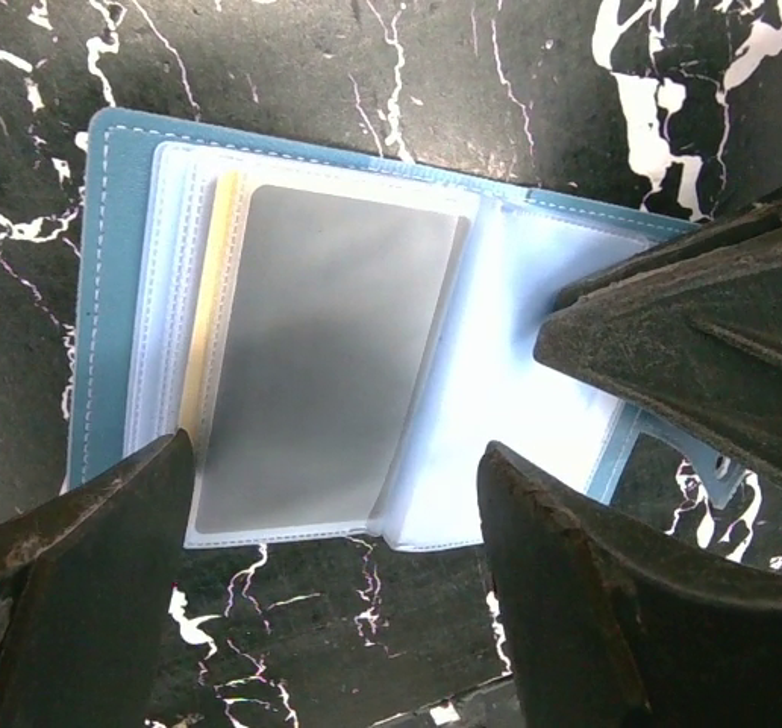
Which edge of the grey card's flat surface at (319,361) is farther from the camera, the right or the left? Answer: Right
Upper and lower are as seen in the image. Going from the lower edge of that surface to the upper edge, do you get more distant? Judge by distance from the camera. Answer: No
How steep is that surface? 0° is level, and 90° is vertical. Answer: 4 degrees
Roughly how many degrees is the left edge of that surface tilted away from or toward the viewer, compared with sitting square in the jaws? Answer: Toward by 15 degrees
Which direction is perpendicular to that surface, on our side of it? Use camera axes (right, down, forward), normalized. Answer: x=0.33, y=0.43, z=-0.84
